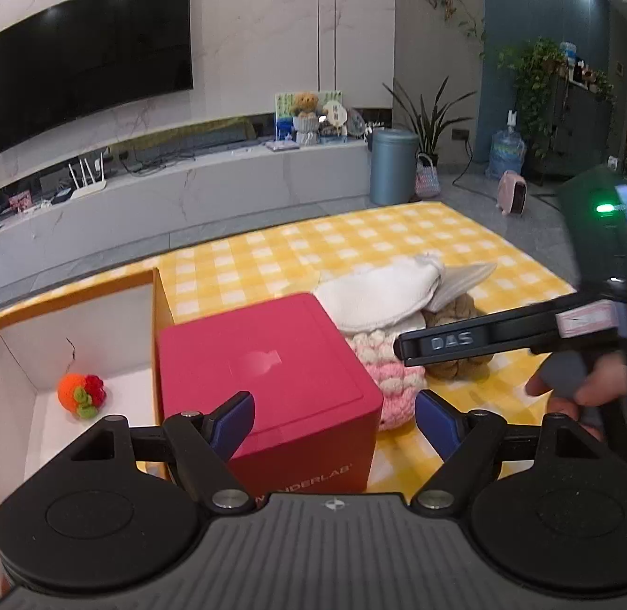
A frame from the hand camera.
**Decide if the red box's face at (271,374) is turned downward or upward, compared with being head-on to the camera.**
upward

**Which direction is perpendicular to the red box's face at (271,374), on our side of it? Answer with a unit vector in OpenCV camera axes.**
(-0.04, -0.79, -0.61)

